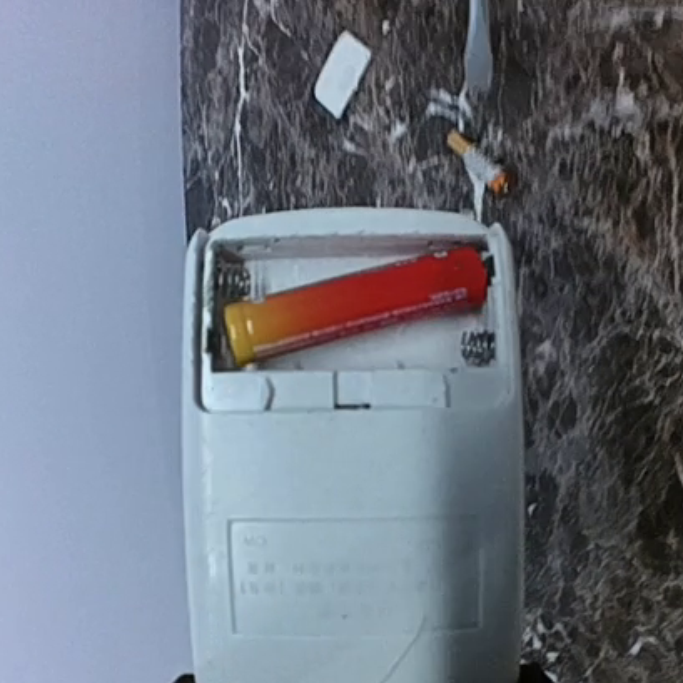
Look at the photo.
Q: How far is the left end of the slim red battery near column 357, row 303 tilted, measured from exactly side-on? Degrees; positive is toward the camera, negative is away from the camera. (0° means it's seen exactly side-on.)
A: 5
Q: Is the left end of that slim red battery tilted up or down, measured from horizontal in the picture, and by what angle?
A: down by 14 degrees
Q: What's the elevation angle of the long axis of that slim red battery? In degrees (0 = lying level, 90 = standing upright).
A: 55 degrees
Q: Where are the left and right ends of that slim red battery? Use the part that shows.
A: column 228, row 338 and column 487, row 272
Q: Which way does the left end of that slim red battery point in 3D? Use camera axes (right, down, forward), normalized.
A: [-0.97, 0.25, -0.05]
